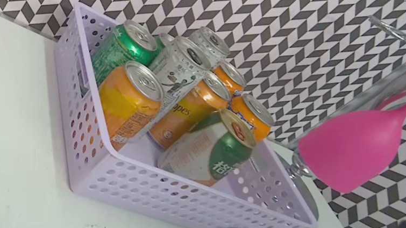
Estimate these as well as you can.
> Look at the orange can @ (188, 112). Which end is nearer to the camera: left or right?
the right end
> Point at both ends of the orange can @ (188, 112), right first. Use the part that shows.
(223, 82) and (154, 142)
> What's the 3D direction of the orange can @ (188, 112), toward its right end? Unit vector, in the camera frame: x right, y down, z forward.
(0.67, -0.59, -0.45)
